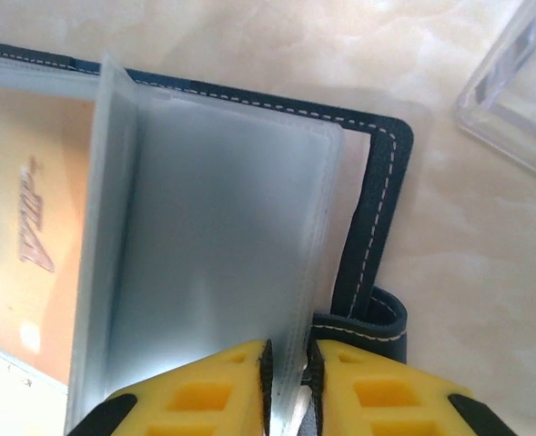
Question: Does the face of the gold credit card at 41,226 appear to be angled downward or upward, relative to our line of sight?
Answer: down

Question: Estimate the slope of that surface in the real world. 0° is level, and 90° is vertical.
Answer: 1°

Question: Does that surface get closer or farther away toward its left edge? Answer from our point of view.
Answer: farther away

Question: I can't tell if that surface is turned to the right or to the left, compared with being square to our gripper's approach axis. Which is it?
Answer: left

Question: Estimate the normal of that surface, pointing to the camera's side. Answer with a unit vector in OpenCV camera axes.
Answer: [-0.37, 0.13, -0.92]

